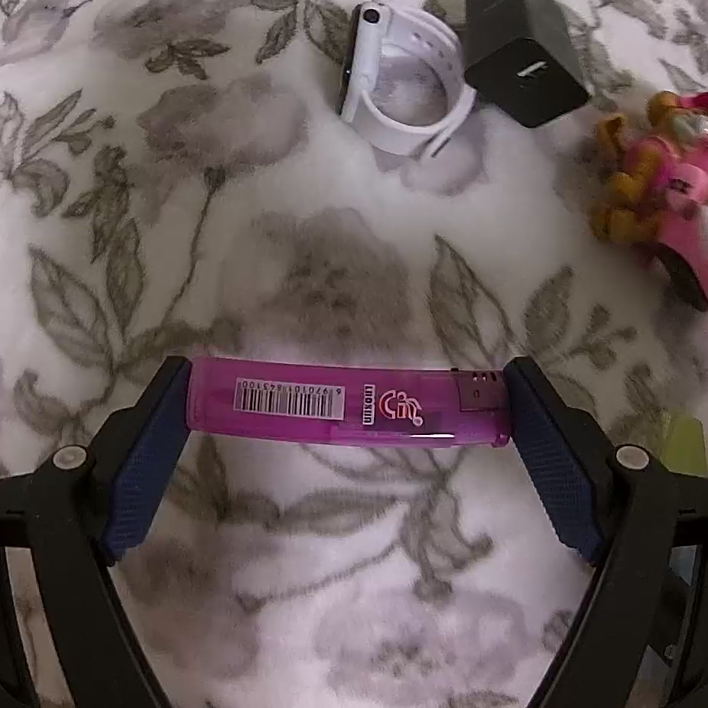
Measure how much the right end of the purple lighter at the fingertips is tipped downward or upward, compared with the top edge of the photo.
Down by 3°

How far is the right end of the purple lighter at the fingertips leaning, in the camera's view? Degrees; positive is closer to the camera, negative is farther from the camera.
-1

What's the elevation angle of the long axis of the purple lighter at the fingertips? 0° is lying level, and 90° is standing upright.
2°

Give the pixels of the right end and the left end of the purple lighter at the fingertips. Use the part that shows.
(509, 409) and (187, 391)

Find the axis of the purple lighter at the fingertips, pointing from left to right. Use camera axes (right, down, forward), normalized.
[1.00, 0.06, 0.02]

